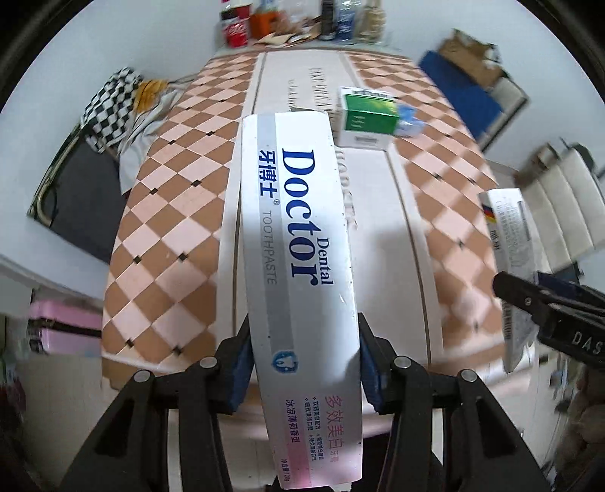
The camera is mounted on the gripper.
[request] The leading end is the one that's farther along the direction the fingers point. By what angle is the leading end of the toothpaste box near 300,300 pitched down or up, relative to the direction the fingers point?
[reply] Up by 69 degrees.
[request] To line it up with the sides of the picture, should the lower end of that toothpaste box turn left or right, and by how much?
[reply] Turn it left by 6 degrees.
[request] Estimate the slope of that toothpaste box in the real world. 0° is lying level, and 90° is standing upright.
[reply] 11 degrees.
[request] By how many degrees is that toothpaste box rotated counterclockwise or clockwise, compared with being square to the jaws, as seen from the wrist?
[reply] Counterclockwise by 7 degrees.
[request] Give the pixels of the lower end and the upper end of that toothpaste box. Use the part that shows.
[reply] 321,486 and 282,111
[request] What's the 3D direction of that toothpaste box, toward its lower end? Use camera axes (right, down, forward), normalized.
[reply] (0.10, 0.98, -0.15)
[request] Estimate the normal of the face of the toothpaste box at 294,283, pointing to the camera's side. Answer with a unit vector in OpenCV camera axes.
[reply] (0.09, -0.16, -0.98)
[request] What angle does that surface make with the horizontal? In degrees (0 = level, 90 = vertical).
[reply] 11 degrees.
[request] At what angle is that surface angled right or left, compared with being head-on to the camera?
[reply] Right by 3 degrees.
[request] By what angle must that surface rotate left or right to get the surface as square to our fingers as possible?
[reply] Turn it left by 5 degrees.
